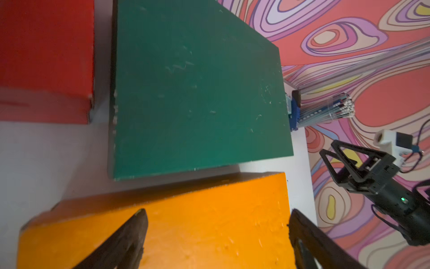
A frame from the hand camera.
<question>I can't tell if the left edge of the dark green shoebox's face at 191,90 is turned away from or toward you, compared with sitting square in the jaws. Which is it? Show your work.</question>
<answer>Normal (right, down, forward): x=0.62, y=-0.15, z=-0.77
Line between the fingertips: x=1.00, y=0.00, z=-0.01
Result: toward</answer>
